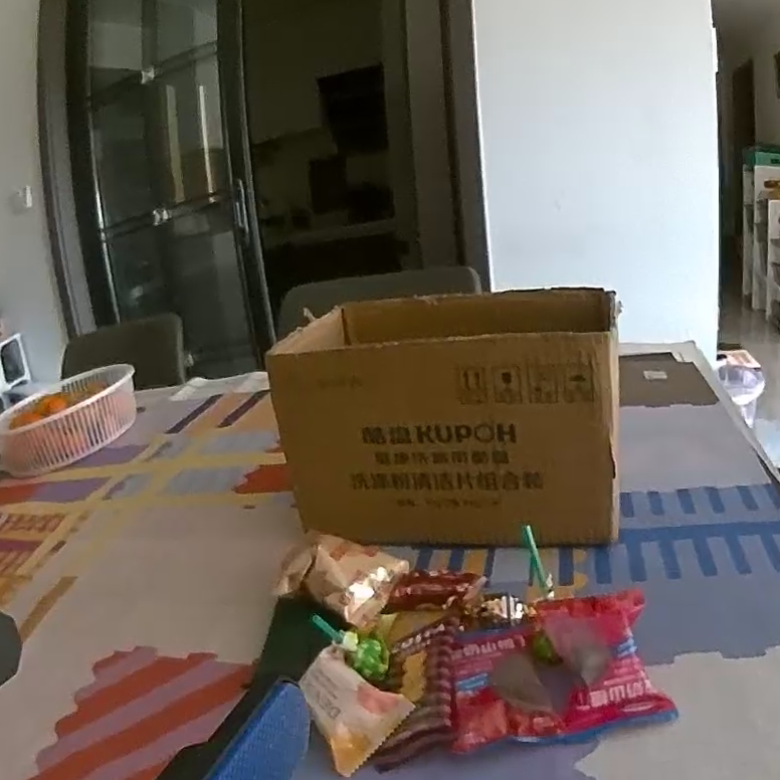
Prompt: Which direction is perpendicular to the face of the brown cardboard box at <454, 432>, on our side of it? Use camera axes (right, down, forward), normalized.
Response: (-0.32, 0.37, -0.87)

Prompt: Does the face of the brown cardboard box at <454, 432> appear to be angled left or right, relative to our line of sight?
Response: Left

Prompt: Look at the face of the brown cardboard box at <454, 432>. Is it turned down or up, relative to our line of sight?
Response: Down

